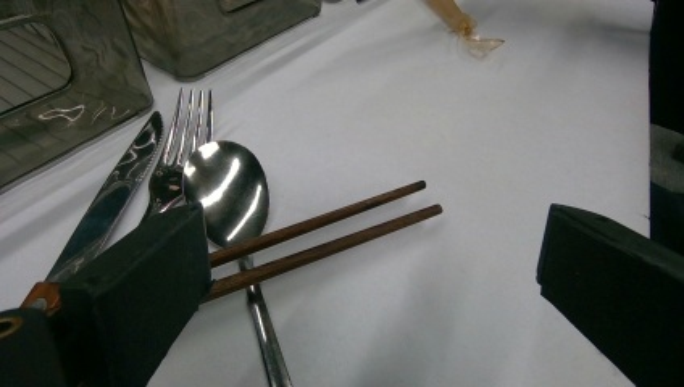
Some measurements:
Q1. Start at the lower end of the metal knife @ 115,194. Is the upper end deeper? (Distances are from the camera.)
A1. yes

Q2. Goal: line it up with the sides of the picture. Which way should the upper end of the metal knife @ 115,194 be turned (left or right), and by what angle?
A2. turn it 32° left

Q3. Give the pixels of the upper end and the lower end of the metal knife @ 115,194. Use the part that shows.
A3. 164,116 and 57,284

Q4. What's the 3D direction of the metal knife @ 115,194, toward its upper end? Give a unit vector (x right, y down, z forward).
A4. [0.03, -0.74, 0.68]

